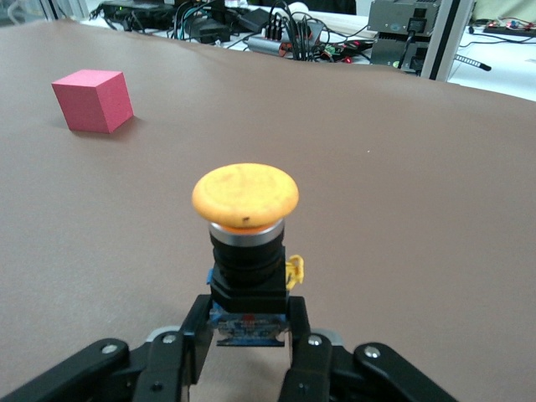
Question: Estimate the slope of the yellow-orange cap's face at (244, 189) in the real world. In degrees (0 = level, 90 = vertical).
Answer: 1 degree

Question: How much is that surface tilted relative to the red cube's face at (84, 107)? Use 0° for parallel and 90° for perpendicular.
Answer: 88 degrees

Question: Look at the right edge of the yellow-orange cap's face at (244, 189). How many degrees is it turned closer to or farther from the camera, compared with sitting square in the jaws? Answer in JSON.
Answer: {"direction": "farther", "degrees": 1}

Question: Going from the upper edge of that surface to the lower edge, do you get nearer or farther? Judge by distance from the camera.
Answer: Nearer

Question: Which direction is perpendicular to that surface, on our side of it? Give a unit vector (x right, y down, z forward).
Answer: (-0.01, -0.81, -0.59)

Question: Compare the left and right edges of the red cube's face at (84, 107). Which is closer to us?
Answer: The right edge

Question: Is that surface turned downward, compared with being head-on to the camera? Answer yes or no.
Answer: Yes

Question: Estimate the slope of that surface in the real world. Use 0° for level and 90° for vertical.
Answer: 89 degrees

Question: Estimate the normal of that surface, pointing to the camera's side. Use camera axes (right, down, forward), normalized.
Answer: (-0.20, 0.61, -0.77)

